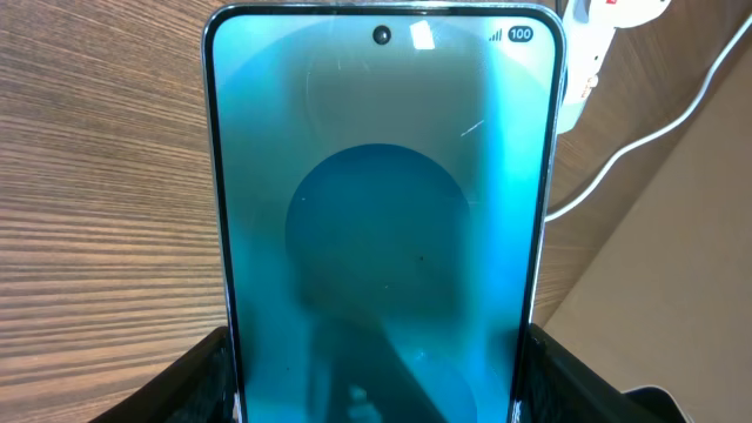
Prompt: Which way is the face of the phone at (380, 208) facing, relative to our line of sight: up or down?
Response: Down.

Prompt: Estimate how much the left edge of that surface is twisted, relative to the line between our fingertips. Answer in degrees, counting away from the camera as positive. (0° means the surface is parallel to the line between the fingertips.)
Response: -2

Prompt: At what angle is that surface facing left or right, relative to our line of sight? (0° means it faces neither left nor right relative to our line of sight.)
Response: Right by 2°.

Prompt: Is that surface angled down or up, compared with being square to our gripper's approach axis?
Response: Up.

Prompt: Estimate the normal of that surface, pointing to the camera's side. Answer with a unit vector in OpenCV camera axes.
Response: x=0.03, y=0.26, z=-0.96

